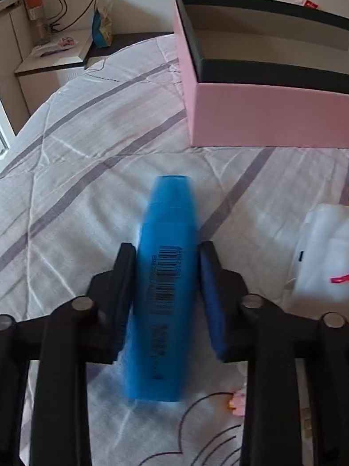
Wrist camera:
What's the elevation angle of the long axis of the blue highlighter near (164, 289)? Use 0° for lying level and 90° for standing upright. 10°
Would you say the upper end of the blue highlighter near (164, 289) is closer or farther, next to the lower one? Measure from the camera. farther
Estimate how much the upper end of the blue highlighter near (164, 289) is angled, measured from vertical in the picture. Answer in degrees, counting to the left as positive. -6
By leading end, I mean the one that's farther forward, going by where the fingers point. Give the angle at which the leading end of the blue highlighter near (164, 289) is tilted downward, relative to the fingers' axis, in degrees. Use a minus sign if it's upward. -43
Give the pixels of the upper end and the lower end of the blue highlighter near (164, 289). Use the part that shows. (174, 175) and (152, 400)
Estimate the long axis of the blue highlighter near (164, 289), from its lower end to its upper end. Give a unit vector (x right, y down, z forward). x=0.08, y=-0.93, z=0.35
